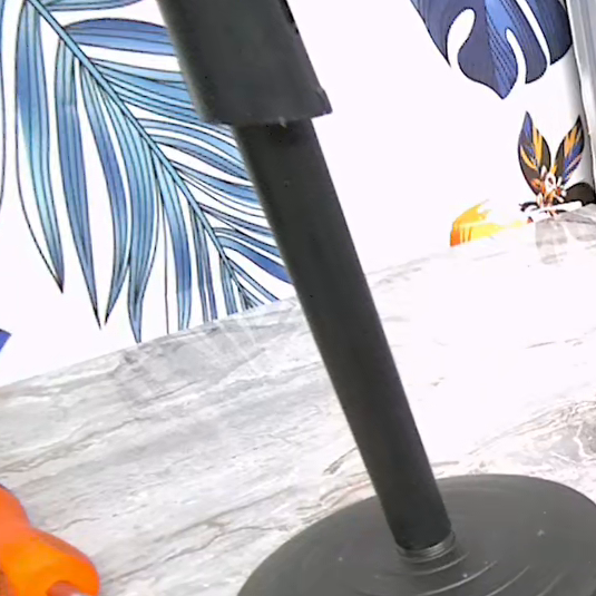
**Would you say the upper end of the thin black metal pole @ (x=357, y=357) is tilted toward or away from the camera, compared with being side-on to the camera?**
toward the camera

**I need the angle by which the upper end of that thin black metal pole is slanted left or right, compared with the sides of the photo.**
20° left

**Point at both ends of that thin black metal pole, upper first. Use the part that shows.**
(x=270, y=123) and (x=430, y=551)

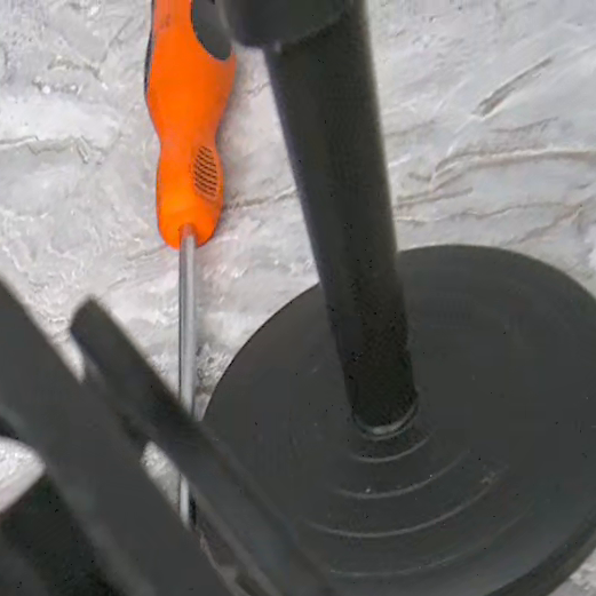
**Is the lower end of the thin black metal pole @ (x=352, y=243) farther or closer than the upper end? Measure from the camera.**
farther

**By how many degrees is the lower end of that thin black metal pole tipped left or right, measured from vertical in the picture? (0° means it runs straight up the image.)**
10° right

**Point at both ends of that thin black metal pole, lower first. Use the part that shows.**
(x=385, y=433) and (x=312, y=21)

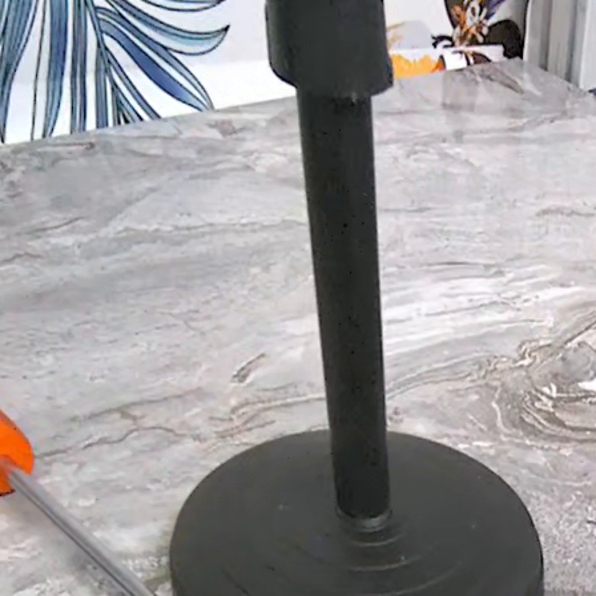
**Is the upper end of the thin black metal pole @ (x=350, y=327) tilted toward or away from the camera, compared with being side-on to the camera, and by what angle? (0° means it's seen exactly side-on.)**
31° toward the camera

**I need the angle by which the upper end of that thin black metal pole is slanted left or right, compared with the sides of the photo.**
5° left

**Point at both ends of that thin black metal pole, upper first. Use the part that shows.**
(x=331, y=94) and (x=367, y=526)

